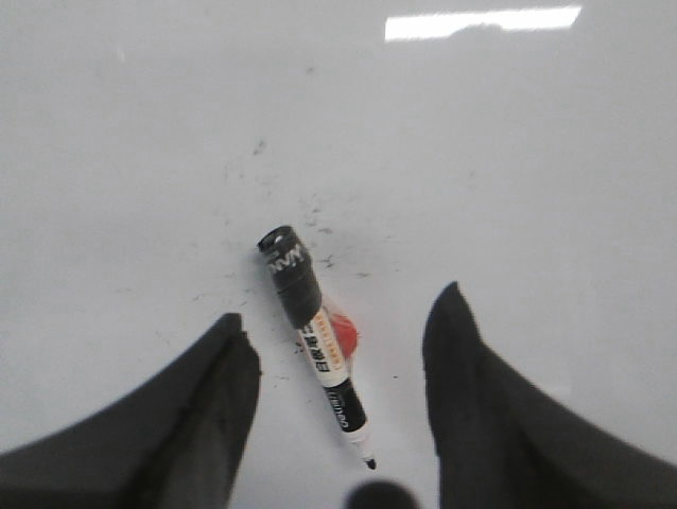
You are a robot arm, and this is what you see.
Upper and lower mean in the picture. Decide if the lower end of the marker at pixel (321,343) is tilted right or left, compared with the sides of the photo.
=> right
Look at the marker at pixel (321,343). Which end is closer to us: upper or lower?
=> the upper end
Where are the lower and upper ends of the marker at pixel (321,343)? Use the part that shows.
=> (373,469) and (274,229)
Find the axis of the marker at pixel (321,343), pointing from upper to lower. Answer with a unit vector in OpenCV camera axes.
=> (0.32, 0.86, 0.39)
